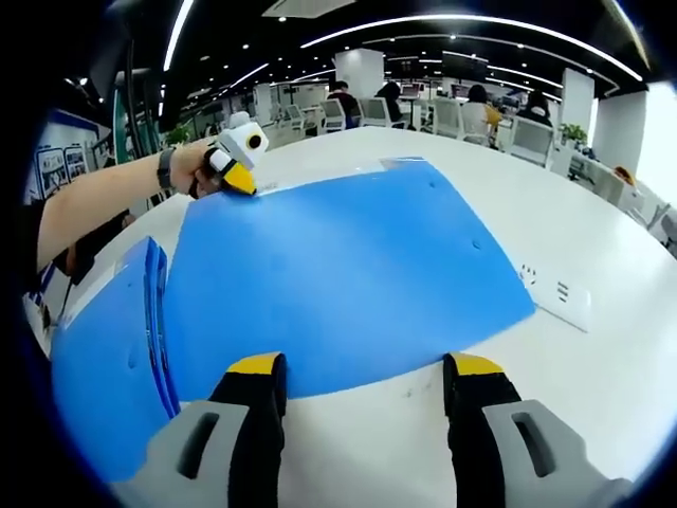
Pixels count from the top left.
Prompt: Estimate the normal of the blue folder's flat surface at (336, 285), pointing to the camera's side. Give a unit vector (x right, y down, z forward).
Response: x=-0.08, y=-0.67, z=-0.74

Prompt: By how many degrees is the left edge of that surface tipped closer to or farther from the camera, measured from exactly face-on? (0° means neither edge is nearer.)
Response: Farther from the camera by 6 degrees.

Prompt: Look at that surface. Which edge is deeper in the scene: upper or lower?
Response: The upper edge.

